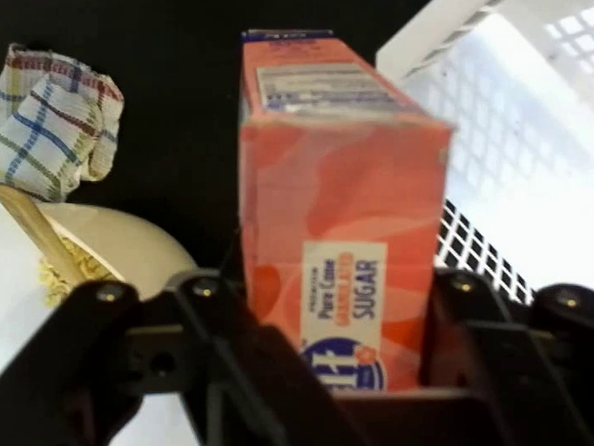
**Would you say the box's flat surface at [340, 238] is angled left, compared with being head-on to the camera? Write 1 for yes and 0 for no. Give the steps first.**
Normal (right, down, forward): x=0.09, y=0.40, z=-0.91
Result: 0

